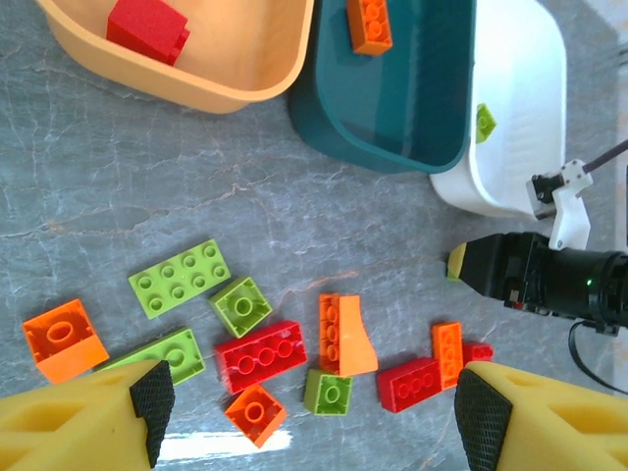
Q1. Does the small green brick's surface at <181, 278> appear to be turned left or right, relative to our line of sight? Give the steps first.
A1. Normal (right, down, forward): x=0.51, y=-0.08, z=-0.86
Result: right

